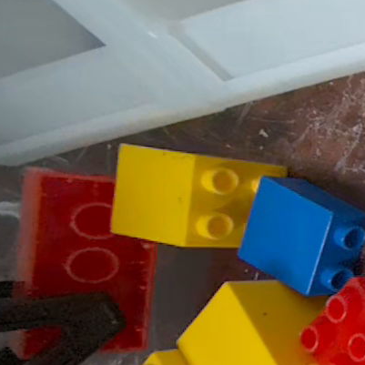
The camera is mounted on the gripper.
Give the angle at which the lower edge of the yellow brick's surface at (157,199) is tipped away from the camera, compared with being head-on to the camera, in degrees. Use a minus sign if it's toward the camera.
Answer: -5
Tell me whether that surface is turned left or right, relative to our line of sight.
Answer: left
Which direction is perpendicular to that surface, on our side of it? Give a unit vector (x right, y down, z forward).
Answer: [-0.87, -0.06, -0.49]
